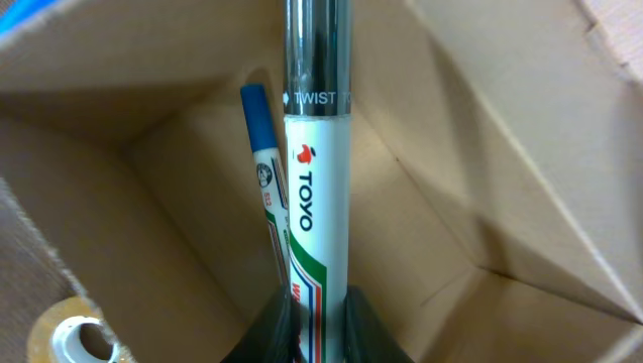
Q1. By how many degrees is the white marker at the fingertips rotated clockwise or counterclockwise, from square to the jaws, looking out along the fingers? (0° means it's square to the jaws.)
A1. 1 deg counterclockwise

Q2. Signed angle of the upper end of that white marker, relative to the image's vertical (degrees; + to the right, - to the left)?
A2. 0

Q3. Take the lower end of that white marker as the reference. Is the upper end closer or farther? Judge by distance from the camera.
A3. closer

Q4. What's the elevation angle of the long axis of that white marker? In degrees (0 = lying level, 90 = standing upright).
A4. 12 deg

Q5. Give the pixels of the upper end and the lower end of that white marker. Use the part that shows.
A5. (317, 0) and (319, 362)

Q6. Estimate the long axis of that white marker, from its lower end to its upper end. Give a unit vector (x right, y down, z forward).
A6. x=0.00, y=-0.98, z=-0.18

